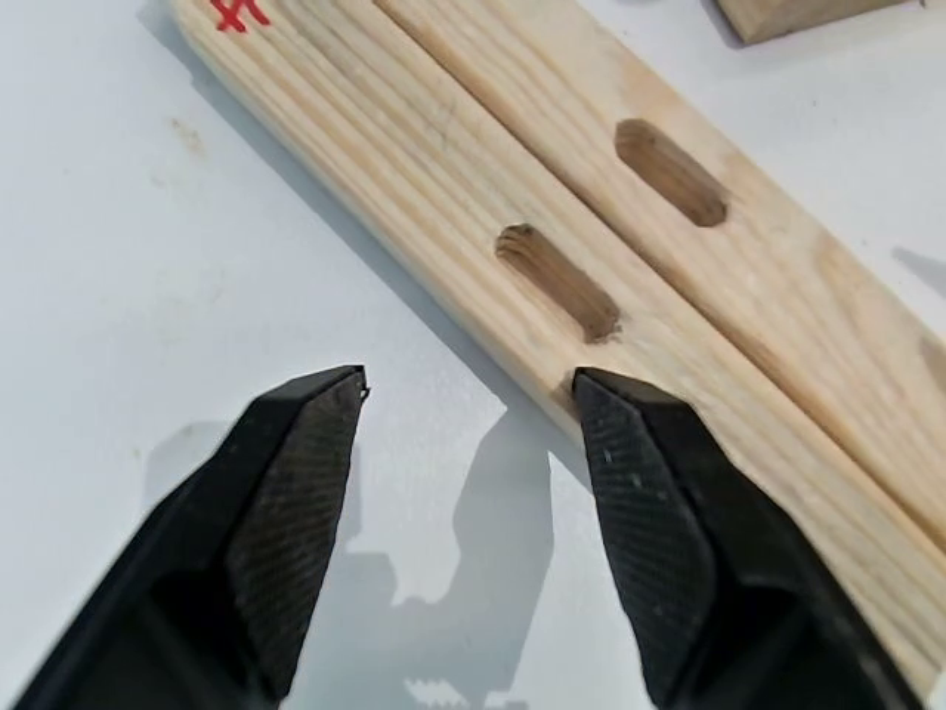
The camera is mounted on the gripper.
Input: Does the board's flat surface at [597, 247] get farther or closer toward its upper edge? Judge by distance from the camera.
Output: farther
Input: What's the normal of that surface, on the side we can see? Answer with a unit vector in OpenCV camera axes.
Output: x=0.01, y=-0.16, z=-0.99
